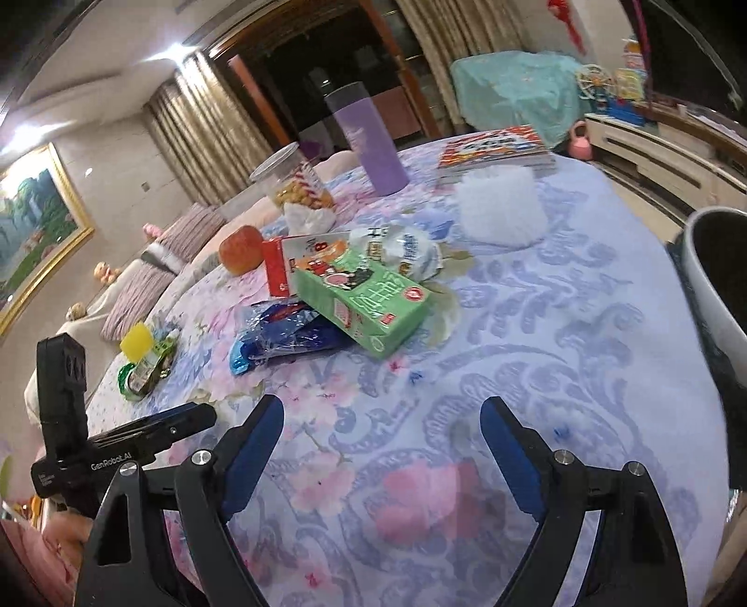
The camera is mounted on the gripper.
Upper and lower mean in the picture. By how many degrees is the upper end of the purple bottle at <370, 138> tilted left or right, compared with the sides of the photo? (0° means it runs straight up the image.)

left by 26 degrees

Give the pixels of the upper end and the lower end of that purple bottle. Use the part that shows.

<343, 86> and <395, 192>

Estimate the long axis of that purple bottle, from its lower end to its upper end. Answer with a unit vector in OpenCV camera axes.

(-0.41, -0.72, -0.57)

